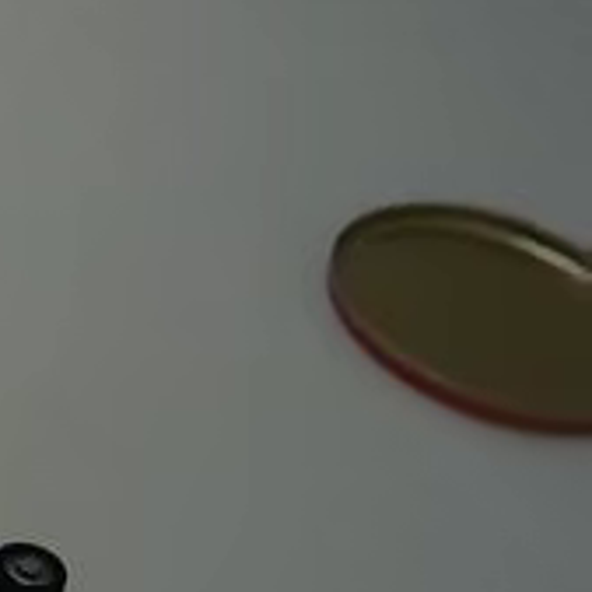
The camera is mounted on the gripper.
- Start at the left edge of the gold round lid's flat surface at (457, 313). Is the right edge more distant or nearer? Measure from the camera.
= More distant
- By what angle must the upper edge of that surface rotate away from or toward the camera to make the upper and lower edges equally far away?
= Turn it 39° toward the camera
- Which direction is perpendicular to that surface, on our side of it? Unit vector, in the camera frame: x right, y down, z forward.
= (0.34, -0.59, -0.74)
